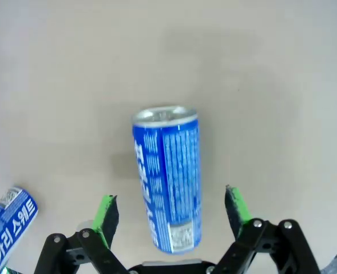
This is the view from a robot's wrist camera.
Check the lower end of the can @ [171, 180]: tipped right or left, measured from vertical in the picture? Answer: right
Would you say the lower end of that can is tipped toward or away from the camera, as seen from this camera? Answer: away from the camera
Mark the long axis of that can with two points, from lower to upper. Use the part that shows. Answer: [181, 253] and [161, 107]
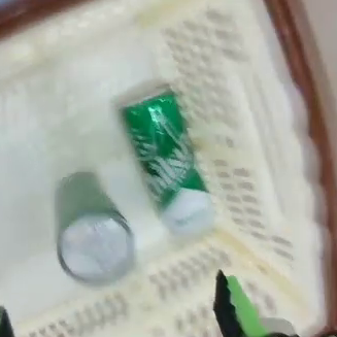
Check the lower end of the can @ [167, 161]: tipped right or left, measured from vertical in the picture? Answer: right
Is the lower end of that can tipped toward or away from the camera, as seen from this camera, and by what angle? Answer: 18 deg away from the camera
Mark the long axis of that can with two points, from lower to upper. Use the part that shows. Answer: [188, 235] and [144, 88]
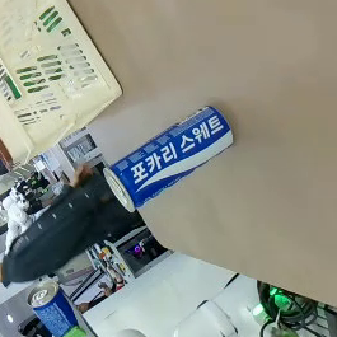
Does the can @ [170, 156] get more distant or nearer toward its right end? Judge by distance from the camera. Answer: more distant
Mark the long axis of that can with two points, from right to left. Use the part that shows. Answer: [225, 120] and [115, 194]
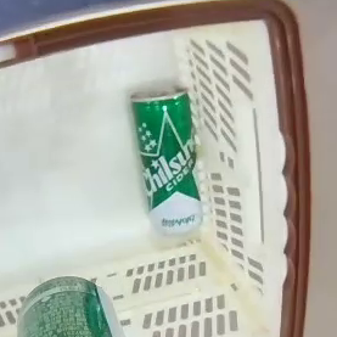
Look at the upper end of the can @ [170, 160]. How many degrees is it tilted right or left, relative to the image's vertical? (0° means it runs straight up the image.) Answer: 6 deg left
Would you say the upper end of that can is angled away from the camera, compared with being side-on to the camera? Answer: no
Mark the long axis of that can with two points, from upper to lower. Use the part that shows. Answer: [160, 87] and [177, 234]
